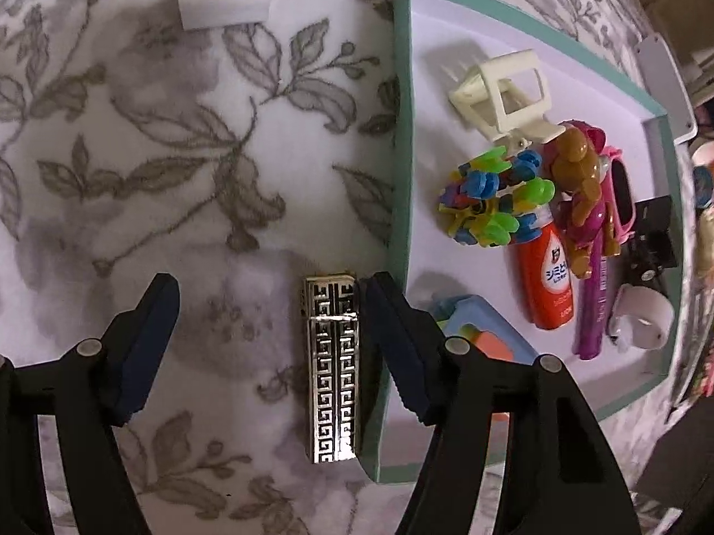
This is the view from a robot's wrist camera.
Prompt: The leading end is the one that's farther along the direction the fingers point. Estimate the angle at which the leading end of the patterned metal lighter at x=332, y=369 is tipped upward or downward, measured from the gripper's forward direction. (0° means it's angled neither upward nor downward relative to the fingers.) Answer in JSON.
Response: {"direction": "up", "degrees": 63}

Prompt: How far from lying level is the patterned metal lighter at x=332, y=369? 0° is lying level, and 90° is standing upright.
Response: 0 degrees.

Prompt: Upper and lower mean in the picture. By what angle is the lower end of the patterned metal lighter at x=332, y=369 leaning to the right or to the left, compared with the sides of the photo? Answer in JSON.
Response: {"direction": "right", "degrees": 2}

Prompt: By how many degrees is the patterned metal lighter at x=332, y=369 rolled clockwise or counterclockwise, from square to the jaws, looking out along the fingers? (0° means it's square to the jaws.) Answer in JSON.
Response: {"direction": "CCW", "degrees": 4}

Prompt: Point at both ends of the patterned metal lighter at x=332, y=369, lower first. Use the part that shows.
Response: x=335, y=461 and x=327, y=275

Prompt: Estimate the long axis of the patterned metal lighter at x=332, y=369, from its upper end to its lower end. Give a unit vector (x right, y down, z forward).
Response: (0.09, 1.00, 0.03)

